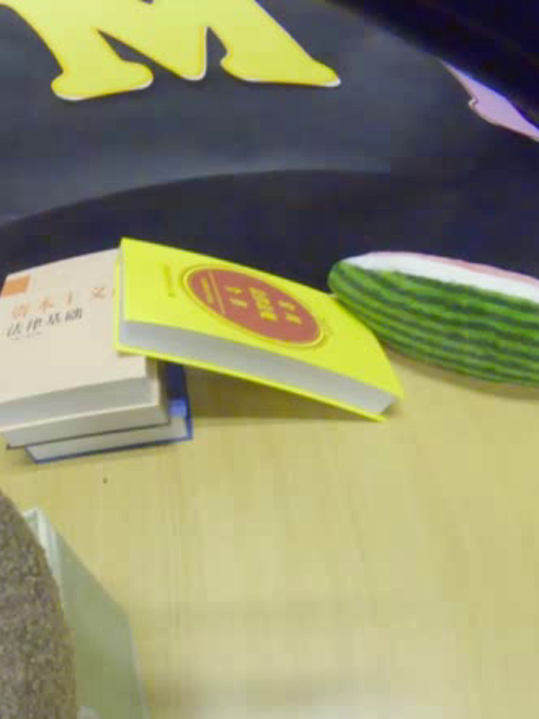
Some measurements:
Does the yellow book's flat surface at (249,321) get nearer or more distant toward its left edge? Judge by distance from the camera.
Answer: nearer
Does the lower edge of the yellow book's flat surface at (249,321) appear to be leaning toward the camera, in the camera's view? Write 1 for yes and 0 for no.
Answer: 1
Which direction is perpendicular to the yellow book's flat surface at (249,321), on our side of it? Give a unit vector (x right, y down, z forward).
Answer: x=0.44, y=-0.71, z=-0.56
